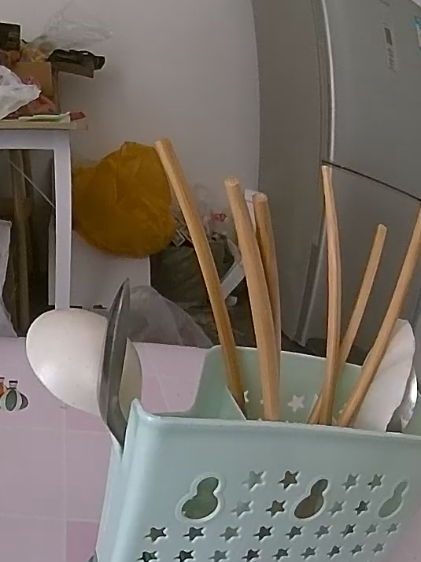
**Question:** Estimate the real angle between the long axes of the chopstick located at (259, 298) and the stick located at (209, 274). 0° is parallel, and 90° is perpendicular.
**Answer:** 22°

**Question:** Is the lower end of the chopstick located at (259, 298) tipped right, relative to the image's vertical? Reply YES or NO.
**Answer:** YES

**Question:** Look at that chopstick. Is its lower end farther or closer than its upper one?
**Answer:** farther

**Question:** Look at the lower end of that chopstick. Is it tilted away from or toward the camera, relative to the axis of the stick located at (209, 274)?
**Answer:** away

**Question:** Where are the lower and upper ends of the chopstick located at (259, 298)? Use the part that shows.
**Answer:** (273, 420) and (231, 178)

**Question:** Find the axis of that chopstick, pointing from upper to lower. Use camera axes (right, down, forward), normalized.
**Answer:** [0.18, 0.82, 0.55]

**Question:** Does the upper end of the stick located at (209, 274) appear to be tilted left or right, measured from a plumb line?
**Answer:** left

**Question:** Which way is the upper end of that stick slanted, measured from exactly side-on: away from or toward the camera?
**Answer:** toward

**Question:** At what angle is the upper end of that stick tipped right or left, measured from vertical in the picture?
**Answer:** 16° left

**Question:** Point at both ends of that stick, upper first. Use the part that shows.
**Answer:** (160, 139) and (240, 414)

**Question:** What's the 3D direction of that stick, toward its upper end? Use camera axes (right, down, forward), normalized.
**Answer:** [-0.23, -0.95, -0.20]

